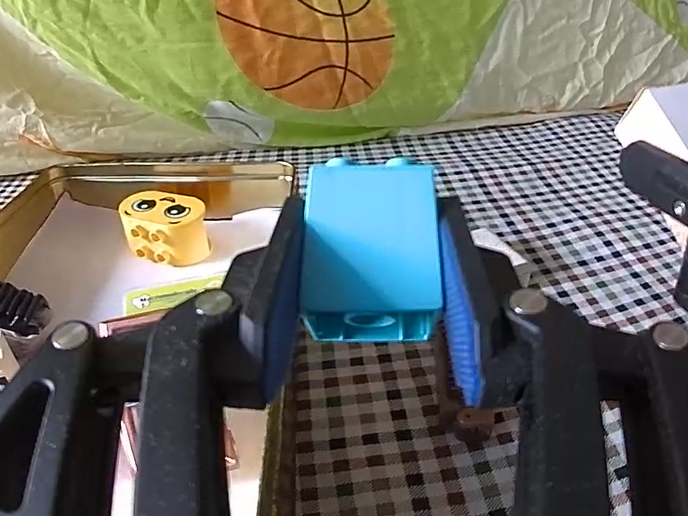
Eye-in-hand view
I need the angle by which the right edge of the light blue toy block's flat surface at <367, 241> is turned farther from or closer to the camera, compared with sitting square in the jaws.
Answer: 2 degrees closer to the camera
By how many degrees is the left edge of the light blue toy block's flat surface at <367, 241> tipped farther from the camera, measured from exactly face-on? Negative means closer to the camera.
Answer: 1
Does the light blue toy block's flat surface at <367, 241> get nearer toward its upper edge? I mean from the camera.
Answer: Nope
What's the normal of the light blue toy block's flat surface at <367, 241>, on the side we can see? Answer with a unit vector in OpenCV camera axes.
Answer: x=-0.06, y=-0.28, z=-0.96
